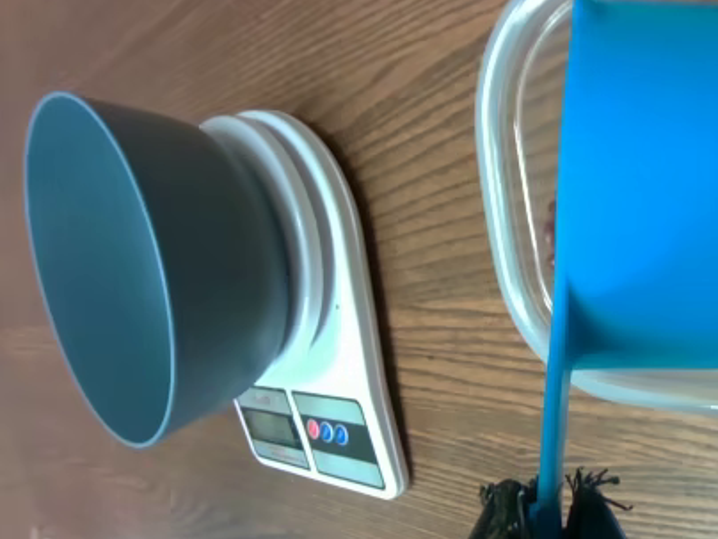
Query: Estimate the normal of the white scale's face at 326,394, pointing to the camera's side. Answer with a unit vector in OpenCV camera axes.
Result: (-0.78, 0.22, -0.58)
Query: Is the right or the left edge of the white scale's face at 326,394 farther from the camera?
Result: Left.
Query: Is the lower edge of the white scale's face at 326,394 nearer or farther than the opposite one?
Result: Farther.
